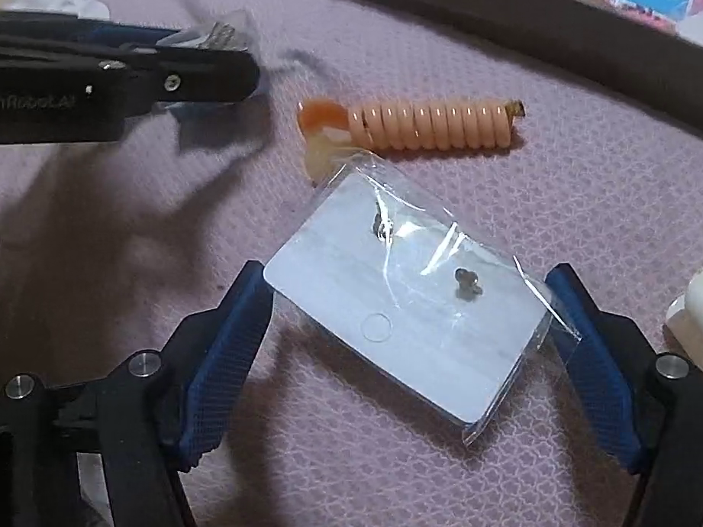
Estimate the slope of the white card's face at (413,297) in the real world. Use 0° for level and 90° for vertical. 8°
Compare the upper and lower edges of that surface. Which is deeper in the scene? the upper edge
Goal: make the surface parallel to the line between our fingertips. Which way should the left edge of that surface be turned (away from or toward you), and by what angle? turn it 2° away from me
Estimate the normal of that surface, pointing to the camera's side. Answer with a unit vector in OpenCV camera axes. x=-0.06, y=-0.35, z=-0.93
